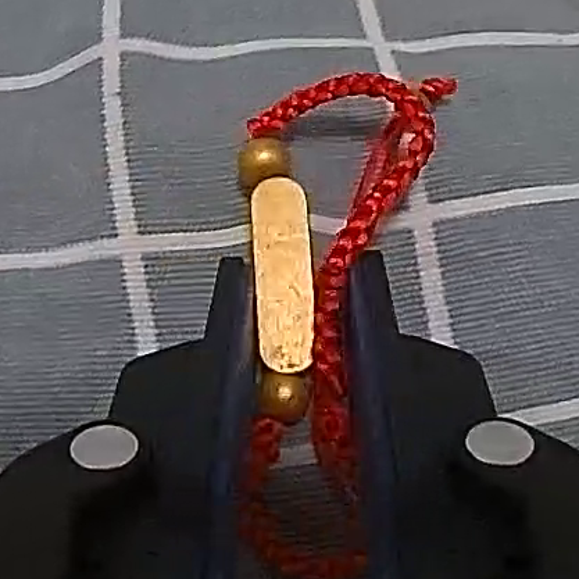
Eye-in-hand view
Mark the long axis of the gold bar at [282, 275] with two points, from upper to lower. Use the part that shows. [276, 176] and [288, 373]
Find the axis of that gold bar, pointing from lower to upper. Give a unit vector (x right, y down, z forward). (-0.06, -0.87, 0.49)
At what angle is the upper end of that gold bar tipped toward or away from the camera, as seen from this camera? 31 degrees away
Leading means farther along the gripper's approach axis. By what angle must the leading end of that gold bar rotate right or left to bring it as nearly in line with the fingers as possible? Turn it 4 degrees right
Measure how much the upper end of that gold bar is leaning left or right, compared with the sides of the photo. 3 degrees left
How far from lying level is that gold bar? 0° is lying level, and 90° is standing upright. 6 degrees
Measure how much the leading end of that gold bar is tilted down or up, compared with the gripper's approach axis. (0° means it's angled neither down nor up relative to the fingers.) 32 degrees up
